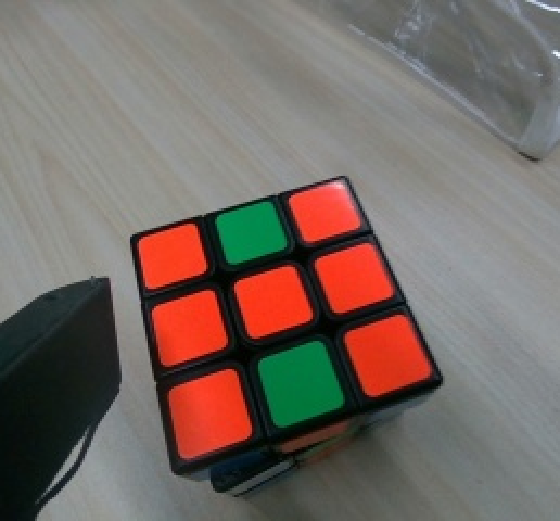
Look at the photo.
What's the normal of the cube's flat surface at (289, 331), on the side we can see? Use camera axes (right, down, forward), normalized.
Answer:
[-0.10, -0.44, -0.89]
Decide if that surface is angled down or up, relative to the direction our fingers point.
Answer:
up
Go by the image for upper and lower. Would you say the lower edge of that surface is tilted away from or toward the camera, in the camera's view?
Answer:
toward
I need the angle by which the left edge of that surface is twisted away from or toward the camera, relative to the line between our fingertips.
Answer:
away by 4 deg
